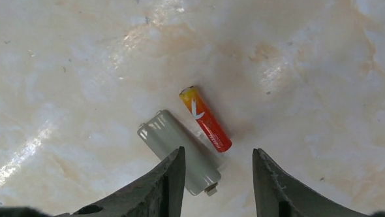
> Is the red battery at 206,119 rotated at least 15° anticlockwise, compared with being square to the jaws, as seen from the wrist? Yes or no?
yes
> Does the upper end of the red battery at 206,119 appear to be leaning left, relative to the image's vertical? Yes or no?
yes
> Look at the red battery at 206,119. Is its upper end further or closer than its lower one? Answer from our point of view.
closer
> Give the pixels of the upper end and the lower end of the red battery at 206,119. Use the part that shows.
185,88 and 227,150
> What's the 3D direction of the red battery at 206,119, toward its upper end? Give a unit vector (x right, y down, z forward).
x=-0.55, y=-0.80, z=-0.25
